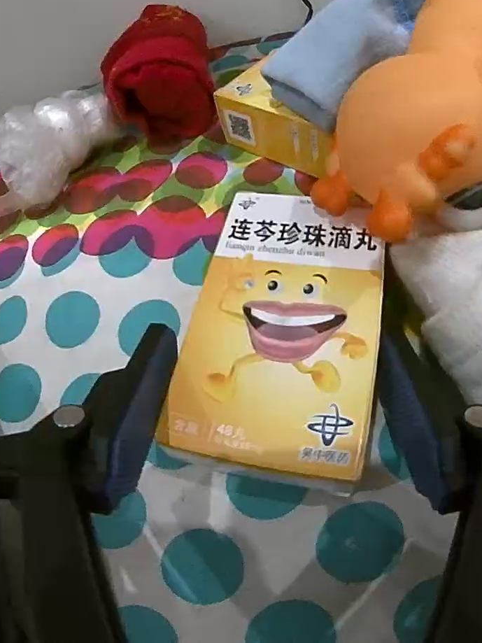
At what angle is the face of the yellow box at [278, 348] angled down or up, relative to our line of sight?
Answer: 22 deg up
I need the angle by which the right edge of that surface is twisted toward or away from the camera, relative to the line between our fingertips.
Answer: 6 deg toward the camera
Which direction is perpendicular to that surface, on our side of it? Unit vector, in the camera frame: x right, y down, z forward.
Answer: (-0.15, -0.43, -0.89)
